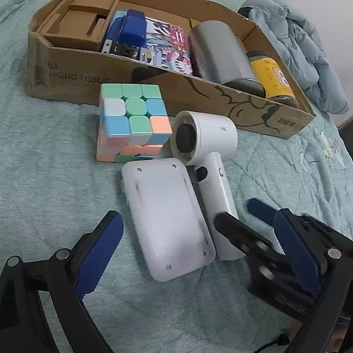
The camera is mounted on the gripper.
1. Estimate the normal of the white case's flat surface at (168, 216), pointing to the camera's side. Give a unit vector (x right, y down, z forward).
(0.41, -0.39, -0.82)
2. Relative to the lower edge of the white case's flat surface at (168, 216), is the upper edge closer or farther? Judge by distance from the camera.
farther
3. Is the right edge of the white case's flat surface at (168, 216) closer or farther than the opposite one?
farther
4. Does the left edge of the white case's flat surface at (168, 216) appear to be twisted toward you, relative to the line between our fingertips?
yes
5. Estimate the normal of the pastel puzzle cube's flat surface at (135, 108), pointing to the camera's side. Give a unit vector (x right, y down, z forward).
(0.38, -0.33, -0.86)
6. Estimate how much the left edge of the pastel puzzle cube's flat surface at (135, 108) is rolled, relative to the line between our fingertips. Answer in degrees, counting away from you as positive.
-27
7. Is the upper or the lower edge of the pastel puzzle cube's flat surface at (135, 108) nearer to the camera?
lower
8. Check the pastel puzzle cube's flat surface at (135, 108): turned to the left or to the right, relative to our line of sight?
right
